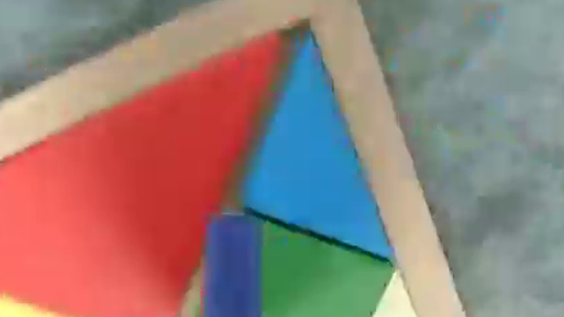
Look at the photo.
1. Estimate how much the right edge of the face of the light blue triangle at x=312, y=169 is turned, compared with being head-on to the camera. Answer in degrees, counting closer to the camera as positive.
-3
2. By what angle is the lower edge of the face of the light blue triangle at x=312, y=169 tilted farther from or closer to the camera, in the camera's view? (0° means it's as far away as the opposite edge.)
13 degrees farther
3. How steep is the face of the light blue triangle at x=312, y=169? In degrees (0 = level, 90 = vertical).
3 degrees
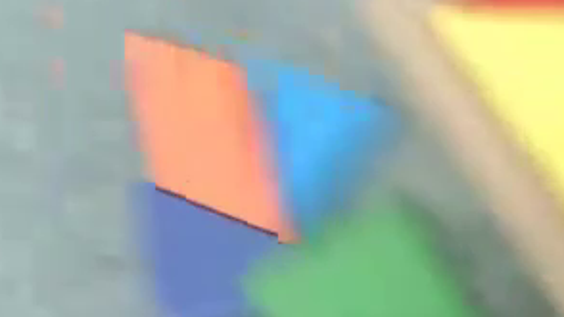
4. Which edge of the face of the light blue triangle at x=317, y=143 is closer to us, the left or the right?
Right
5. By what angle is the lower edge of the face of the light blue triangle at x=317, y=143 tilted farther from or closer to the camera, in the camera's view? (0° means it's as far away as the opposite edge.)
29 degrees closer
